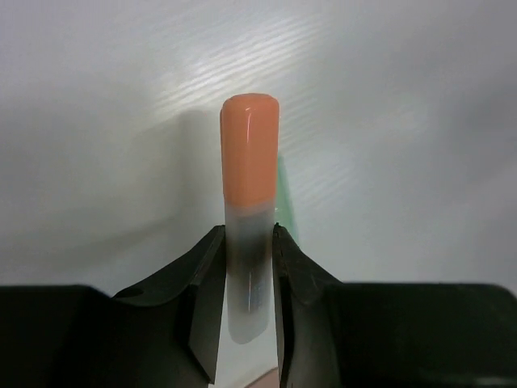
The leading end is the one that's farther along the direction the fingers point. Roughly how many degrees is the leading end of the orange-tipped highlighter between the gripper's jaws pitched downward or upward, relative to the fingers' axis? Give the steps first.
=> Ends: upper column 249, row 93; lower column 249, row 343
Axis, lower to upper (right, down, forward): (0.01, -0.92, -0.39)
Fingers: (0.00, -0.76, 0.65)
Result: Up by 63 degrees.
